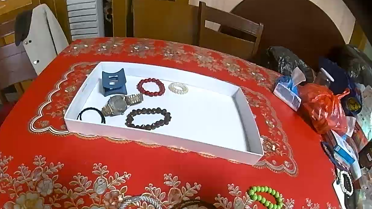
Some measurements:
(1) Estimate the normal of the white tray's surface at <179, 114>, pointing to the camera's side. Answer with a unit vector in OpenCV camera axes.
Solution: x=0.25, y=-0.77, z=-0.59
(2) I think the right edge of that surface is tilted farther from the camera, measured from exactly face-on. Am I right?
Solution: yes
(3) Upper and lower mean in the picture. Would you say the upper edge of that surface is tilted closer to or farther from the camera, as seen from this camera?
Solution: farther
